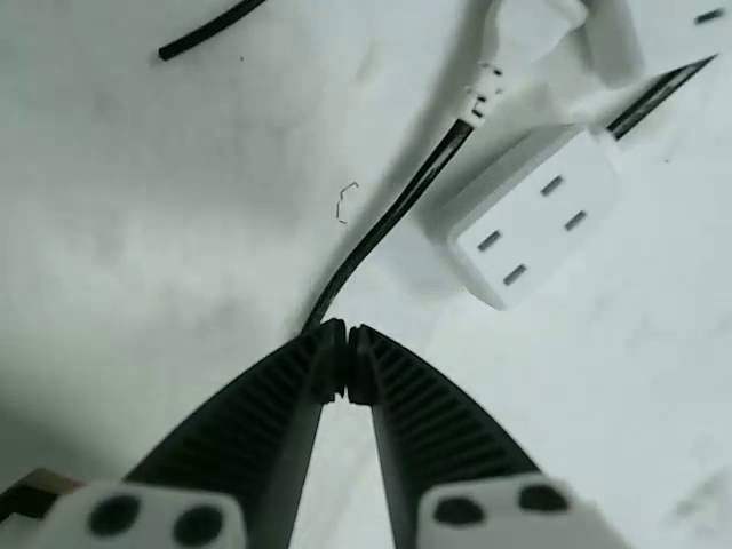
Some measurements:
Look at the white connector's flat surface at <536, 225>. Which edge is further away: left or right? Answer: right
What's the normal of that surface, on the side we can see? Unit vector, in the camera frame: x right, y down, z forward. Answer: [0.22, 0.19, -0.96]
